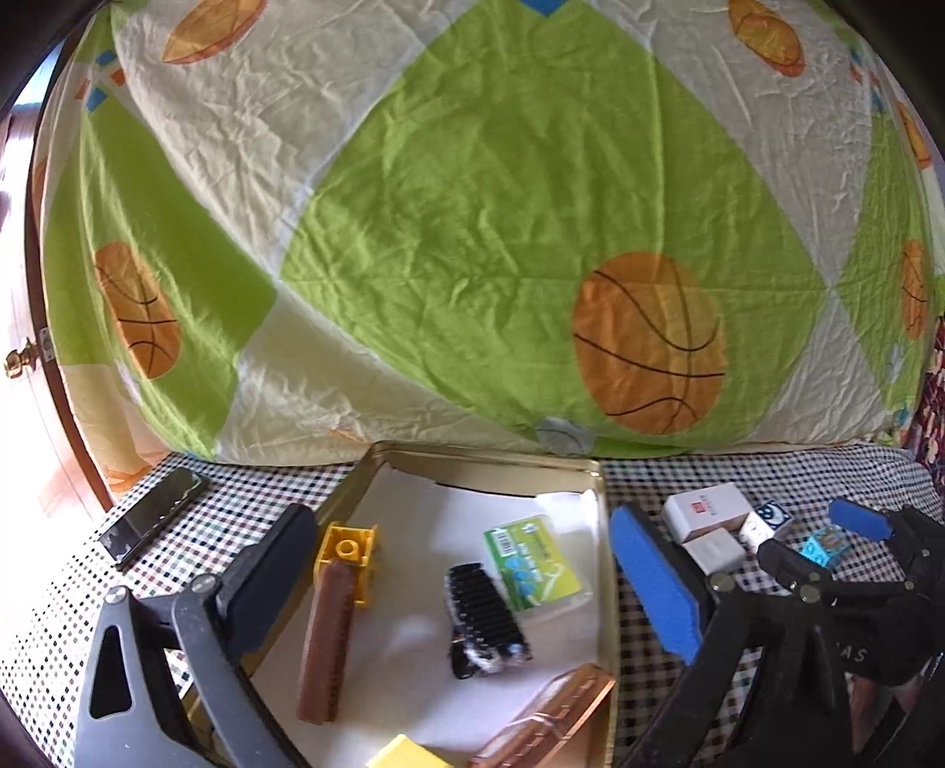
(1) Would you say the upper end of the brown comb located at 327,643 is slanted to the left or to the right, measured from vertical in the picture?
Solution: to the right
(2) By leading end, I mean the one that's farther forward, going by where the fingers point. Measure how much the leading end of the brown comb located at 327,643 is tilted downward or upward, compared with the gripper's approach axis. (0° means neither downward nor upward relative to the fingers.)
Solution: upward by 37 degrees
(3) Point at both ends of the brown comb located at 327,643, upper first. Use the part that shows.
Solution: 343,560 and 315,724
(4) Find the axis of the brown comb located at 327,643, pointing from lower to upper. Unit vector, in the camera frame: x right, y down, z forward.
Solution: x=0.08, y=-0.76, z=0.65
